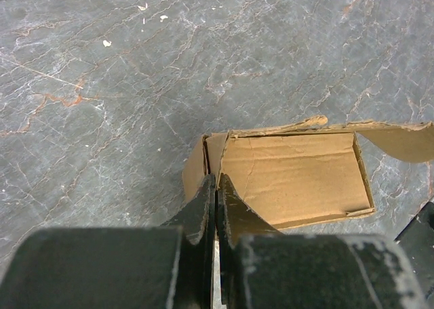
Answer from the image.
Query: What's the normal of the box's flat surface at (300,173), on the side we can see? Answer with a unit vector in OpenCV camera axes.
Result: (0.19, -0.22, -0.96)
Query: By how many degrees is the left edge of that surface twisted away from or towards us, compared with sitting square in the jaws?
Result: 12° towards us
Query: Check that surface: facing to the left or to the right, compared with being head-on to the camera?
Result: To the right
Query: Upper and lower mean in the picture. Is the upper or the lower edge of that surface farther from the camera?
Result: The upper edge
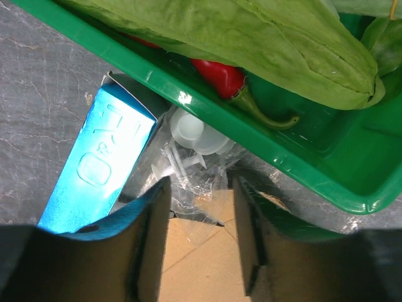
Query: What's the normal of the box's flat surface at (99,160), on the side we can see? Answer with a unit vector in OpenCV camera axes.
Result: (-0.07, 0.27, -0.96)
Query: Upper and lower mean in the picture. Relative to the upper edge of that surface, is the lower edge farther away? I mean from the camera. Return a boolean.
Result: True
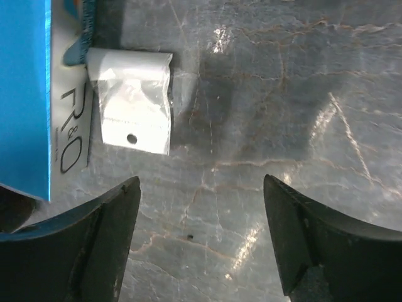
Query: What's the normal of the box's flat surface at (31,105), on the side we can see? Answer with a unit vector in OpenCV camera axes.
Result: (-0.22, 0.41, -0.88)
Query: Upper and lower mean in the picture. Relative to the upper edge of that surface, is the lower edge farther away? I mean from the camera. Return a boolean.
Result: True
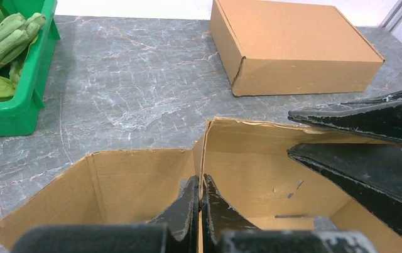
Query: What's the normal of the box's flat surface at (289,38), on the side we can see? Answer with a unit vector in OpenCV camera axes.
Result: (0.15, -0.63, -0.76)
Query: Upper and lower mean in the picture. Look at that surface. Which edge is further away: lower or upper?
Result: The upper edge
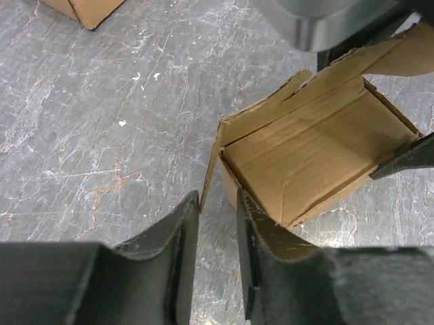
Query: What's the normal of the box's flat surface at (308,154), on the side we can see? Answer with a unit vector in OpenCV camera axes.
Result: (-0.03, -0.35, -0.94)
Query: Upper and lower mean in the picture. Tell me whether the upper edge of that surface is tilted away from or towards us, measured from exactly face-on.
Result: Away from us
